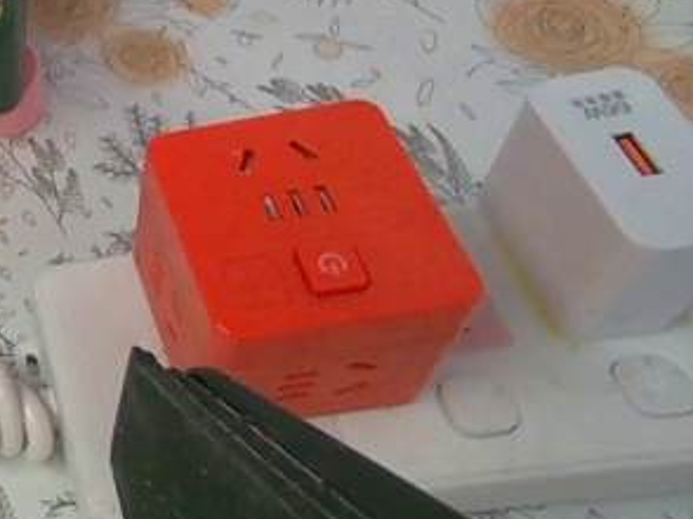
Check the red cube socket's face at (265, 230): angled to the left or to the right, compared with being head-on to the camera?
right
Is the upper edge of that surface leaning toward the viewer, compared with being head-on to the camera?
no
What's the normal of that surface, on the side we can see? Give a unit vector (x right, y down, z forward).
[0.20, -0.49, -0.85]
